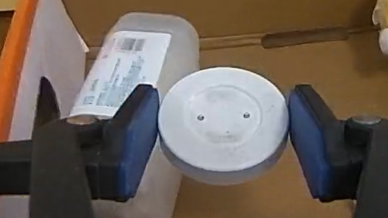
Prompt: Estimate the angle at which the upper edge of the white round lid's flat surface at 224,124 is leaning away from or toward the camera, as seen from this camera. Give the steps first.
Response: Normal (right, down, forward): (-0.05, -0.53, -0.85)
Result: Away from the camera by 30°.

